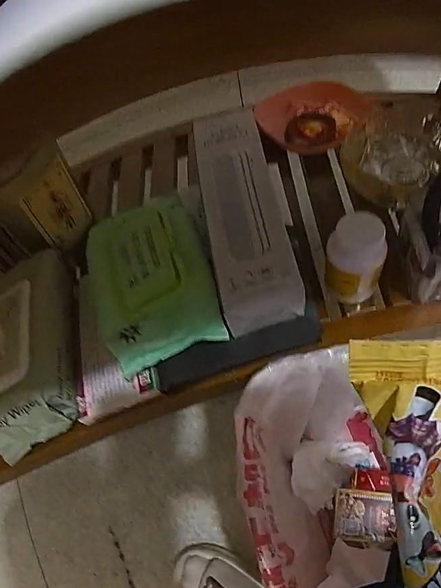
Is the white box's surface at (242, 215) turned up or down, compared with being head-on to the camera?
Up

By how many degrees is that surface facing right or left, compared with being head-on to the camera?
Left by 7 deg

